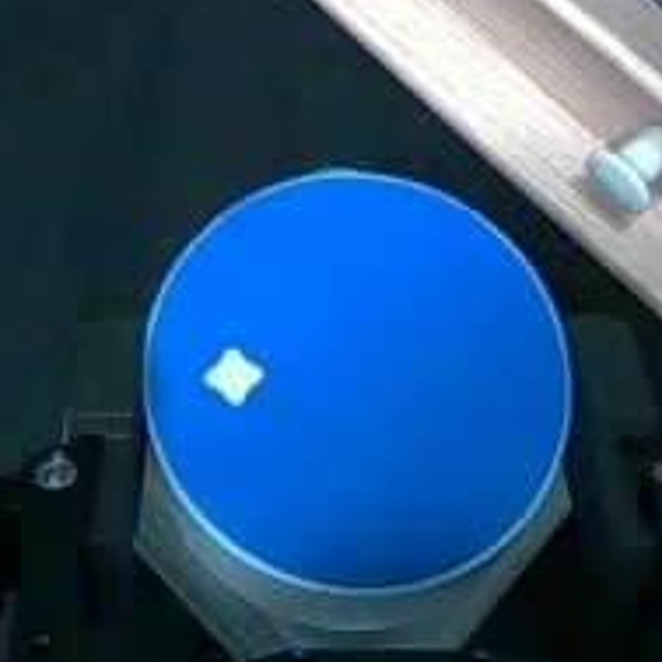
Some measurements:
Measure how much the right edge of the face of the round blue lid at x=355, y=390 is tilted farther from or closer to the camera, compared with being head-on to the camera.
2 deg farther
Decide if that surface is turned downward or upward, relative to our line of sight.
up
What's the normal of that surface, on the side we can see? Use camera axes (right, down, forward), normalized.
(0.02, -0.38, -0.93)
